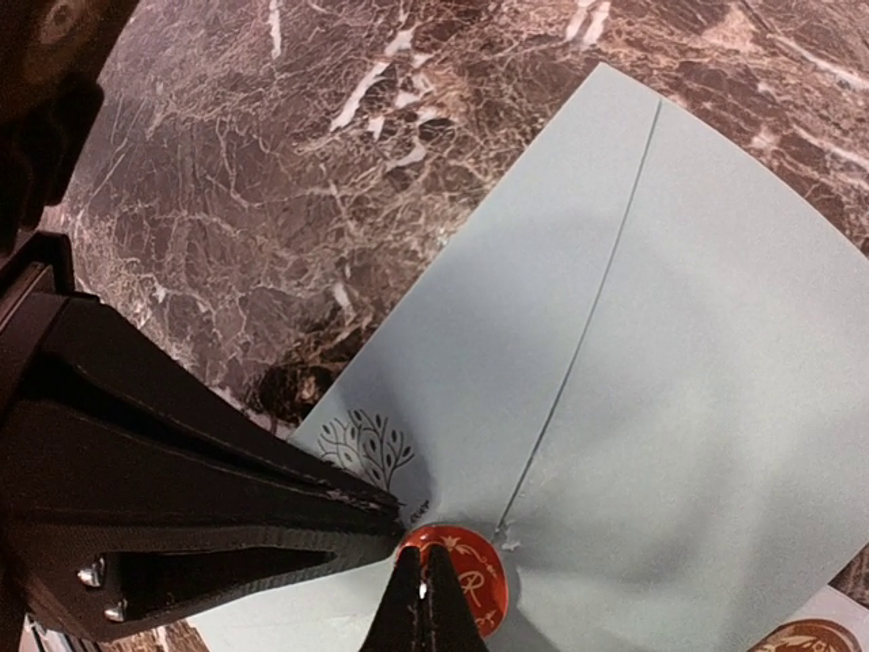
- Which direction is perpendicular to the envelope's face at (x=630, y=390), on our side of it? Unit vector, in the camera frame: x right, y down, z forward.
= (-0.43, -0.12, -0.89)
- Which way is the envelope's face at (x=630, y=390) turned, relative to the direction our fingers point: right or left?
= Left.
